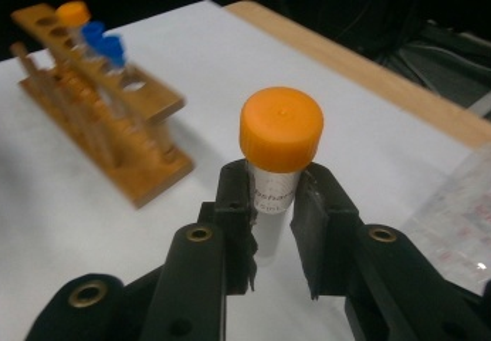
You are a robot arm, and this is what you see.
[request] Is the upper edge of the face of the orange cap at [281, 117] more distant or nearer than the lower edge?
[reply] More distant.
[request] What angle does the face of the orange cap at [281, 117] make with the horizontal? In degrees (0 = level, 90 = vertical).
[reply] 10°.
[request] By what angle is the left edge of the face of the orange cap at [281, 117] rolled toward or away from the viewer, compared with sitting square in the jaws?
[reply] Away from the viewer by 2°.
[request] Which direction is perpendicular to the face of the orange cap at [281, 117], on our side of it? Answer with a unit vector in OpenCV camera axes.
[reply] (-0.02, -0.51, -0.86)
